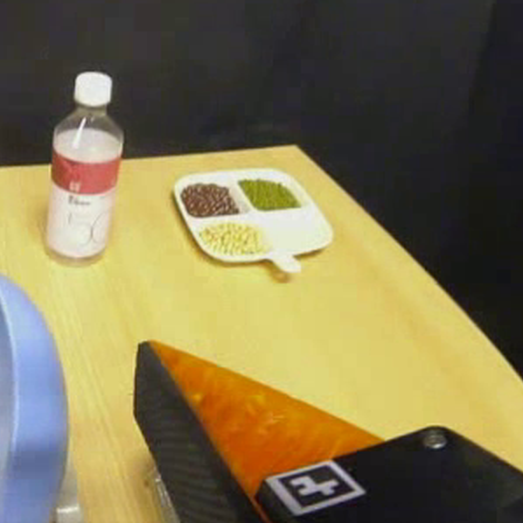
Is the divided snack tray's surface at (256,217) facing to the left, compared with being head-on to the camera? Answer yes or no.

no

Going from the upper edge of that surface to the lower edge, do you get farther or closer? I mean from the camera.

closer

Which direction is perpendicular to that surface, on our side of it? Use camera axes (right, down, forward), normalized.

[0.22, -0.69, -0.69]

